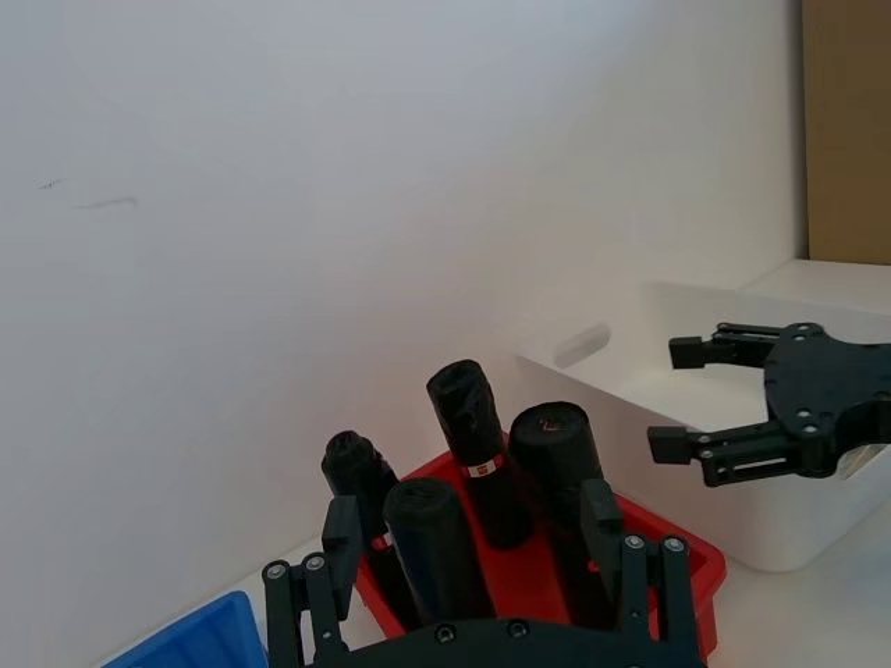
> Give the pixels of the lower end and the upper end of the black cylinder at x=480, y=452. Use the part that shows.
x=514, y=546 and x=449, y=364
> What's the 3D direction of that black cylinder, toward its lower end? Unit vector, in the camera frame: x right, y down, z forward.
(0.31, 0.88, 0.37)
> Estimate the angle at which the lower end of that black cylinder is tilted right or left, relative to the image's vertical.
Right by 20°.
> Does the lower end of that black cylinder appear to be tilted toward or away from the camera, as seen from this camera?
Away.
